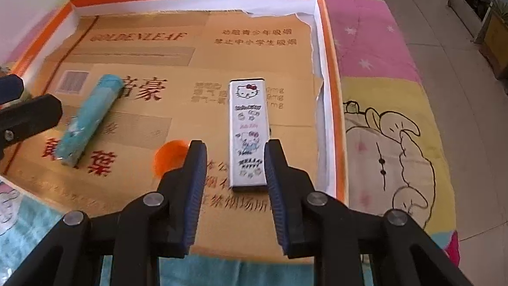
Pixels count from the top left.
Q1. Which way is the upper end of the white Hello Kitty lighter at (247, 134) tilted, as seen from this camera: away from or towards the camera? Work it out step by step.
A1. Ends: upper (248, 79); lower (246, 190)
Axis, lower to upper (right, down, forward): [0.00, -0.90, 0.43]
Result: away

